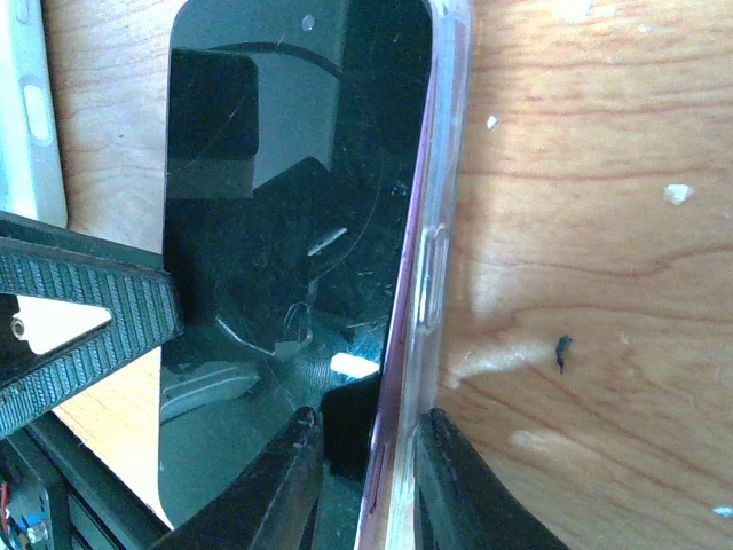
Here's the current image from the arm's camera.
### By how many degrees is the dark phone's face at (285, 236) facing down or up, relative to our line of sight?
Down by 7°

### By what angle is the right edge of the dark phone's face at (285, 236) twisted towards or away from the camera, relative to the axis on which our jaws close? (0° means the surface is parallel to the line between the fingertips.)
Towards the camera by 31°

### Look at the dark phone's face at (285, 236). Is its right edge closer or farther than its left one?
Closer

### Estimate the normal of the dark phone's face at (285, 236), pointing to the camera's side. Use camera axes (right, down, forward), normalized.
[-0.53, 0.15, -0.84]

